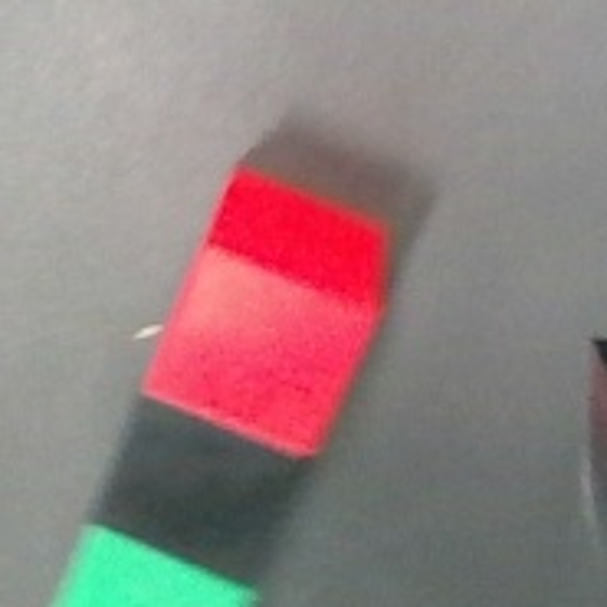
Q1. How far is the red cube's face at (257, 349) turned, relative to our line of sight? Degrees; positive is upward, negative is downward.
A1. -26

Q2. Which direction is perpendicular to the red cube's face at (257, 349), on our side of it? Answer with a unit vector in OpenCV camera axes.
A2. [-0.09, 0.41, -0.91]

